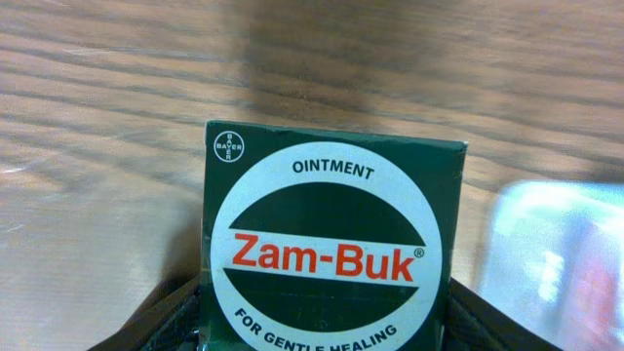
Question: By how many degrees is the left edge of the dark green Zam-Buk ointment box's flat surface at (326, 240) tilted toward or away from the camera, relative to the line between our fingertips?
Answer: 1° away

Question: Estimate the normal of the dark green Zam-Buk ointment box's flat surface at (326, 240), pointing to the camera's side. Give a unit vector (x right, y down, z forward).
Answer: (-0.03, 0.03, -1.00)

